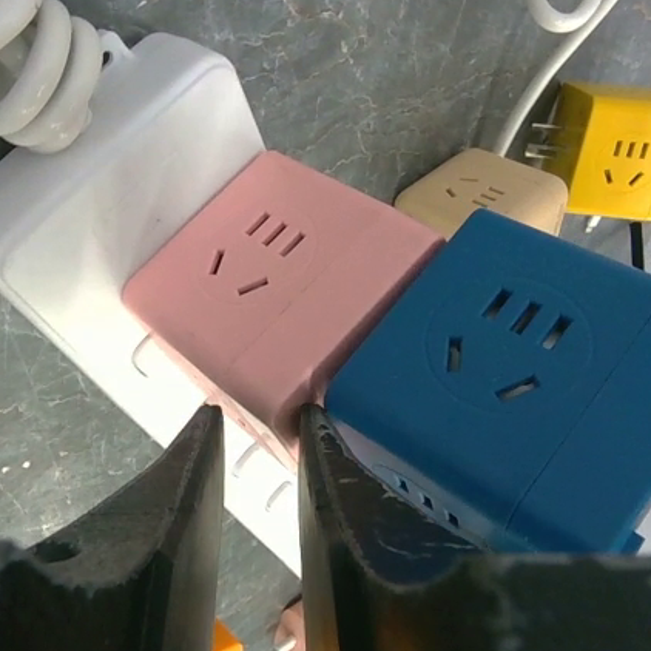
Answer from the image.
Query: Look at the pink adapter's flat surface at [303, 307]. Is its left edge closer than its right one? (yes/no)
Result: no
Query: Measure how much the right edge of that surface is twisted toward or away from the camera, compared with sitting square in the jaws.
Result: 18° toward
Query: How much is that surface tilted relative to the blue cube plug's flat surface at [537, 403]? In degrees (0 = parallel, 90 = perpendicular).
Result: 2°
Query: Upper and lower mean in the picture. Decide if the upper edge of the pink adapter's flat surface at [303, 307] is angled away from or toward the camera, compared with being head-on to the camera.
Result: away
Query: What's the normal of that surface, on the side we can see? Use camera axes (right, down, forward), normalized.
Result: (-0.23, -0.50, -0.84)
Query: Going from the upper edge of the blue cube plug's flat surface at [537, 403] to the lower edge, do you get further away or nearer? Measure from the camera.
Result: nearer
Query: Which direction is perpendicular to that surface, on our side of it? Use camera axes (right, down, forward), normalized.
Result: (-0.20, -0.51, -0.83)
